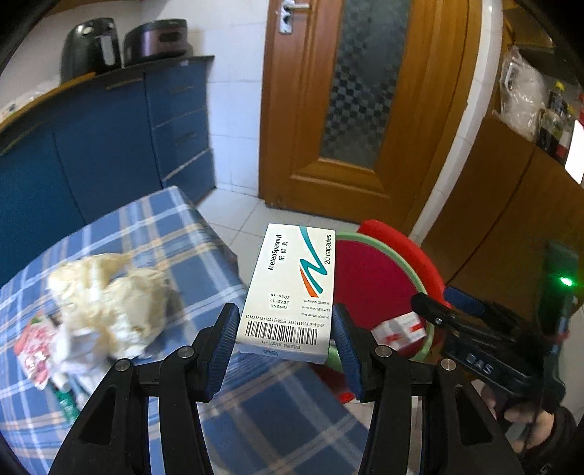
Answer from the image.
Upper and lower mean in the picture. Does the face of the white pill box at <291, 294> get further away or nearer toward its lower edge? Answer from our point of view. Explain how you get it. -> Normal (right, down, forward): (0.00, -0.66, -0.75)
Result: Nearer.
